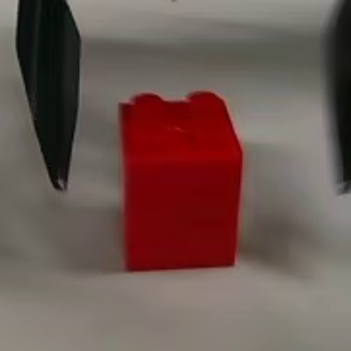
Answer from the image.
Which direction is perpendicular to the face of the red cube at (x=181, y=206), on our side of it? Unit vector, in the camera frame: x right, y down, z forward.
(0.10, 0.55, -0.83)
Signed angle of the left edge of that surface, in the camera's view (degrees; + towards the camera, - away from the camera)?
8
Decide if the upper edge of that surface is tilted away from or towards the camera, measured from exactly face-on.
Towards the camera.
